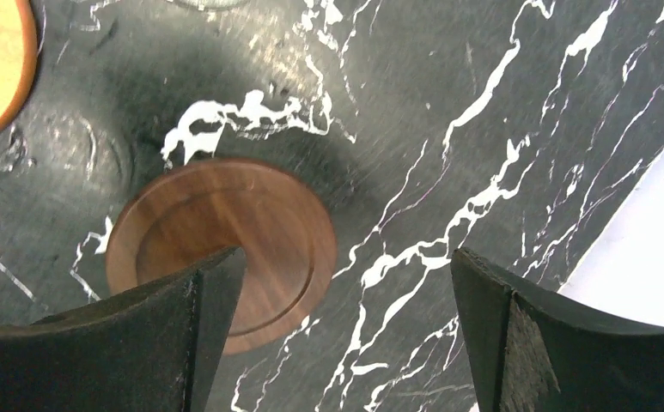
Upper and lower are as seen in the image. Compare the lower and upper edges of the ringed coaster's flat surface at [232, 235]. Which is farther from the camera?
Lower
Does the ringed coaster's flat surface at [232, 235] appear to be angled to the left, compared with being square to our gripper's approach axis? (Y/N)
N
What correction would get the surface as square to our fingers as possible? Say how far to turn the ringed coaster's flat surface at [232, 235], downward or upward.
Turn it down by 27°
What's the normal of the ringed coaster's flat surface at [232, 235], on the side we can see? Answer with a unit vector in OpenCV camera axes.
(0.31, 0.35, -0.88)
